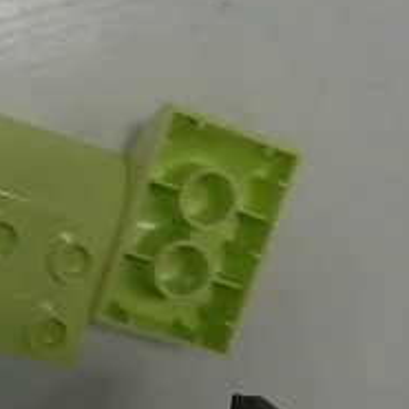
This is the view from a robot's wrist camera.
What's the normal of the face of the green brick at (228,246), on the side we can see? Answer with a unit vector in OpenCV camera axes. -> x=0.26, y=0.14, z=-0.96
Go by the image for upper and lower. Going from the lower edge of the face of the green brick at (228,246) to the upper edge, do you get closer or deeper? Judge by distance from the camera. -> Closer
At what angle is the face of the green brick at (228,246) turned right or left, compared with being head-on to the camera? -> Right by 17°
